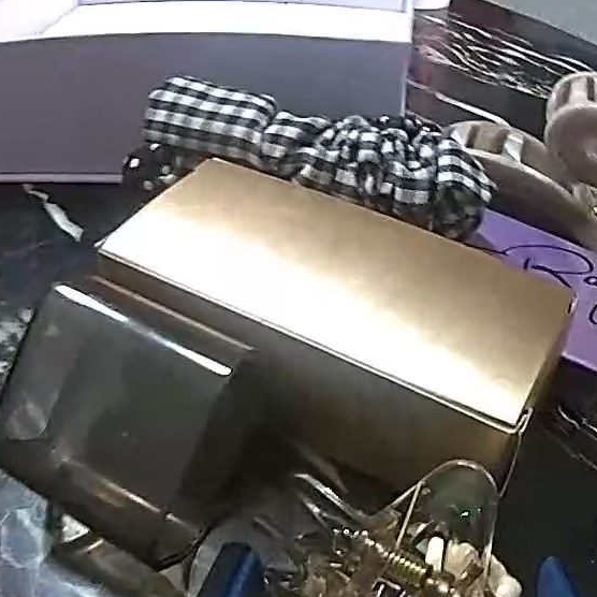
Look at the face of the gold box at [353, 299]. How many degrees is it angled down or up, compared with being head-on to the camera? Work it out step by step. Normal (right, down, forward): x=-0.01, y=-0.73, z=-0.69
Result: 47 degrees up
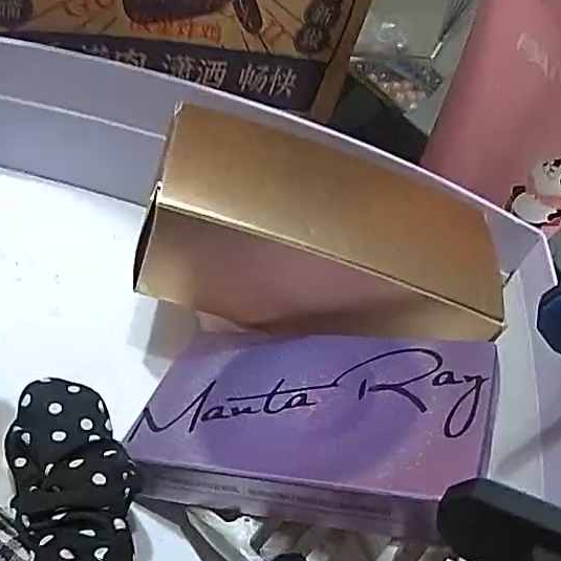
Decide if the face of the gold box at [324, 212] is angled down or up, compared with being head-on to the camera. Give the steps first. Normal (right, down, forward): x=0.33, y=-0.58, z=-0.74
Result: Up
